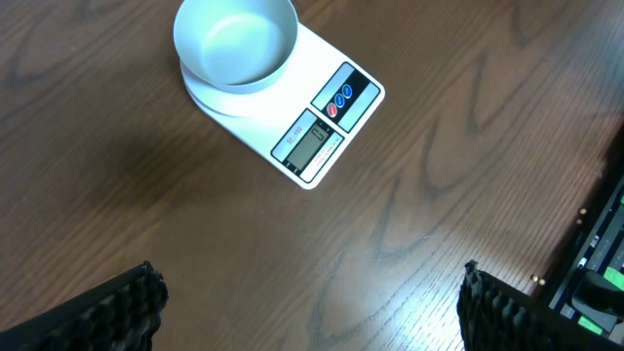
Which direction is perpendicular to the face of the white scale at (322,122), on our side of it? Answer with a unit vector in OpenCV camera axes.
x=0.11, y=-0.12, z=-0.99
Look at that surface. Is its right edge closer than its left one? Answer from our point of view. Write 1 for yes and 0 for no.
0
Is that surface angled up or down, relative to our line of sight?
Up.
